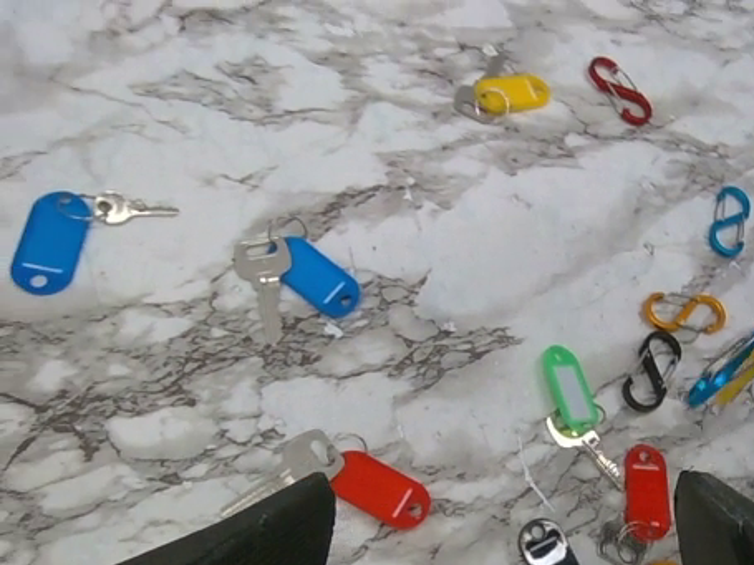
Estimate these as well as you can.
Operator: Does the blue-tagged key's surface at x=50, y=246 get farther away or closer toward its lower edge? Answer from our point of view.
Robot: closer
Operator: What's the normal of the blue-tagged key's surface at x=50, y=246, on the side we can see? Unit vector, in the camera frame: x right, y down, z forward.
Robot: (0.15, -0.42, -0.89)
